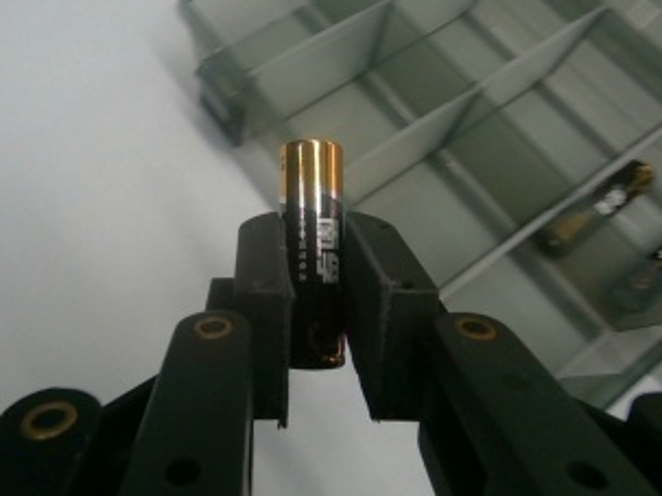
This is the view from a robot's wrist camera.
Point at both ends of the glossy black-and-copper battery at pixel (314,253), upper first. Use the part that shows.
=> (310,140) and (319,368)
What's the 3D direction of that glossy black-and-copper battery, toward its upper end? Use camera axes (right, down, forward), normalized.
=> x=-0.04, y=-1.00, z=0.00
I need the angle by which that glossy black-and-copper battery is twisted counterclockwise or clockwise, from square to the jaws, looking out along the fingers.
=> 3° counterclockwise
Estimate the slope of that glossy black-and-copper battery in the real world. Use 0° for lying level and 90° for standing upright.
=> 17°
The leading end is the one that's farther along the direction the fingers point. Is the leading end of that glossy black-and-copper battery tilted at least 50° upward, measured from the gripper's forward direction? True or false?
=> true
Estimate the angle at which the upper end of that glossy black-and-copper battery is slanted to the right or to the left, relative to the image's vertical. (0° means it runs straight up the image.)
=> 2° to the left
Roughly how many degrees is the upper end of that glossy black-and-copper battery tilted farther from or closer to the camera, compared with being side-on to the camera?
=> 1° closer to the camera
